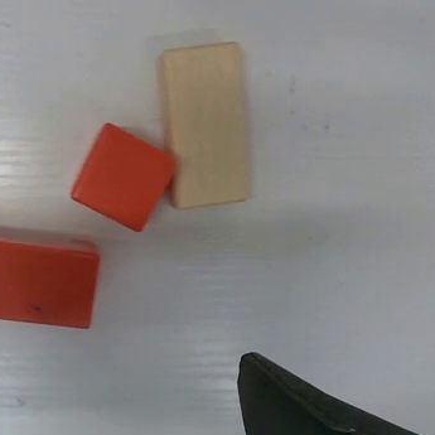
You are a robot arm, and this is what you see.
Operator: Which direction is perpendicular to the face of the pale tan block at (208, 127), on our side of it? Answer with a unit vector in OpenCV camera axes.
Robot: (0.28, 0.10, -0.95)
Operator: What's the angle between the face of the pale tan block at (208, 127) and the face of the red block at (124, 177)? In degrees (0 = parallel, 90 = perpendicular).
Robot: 0°.
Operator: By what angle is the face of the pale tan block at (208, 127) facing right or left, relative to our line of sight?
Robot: Right by 15°.
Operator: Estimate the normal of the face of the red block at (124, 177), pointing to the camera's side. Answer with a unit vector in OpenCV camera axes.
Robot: (0.28, 0.11, -0.96)
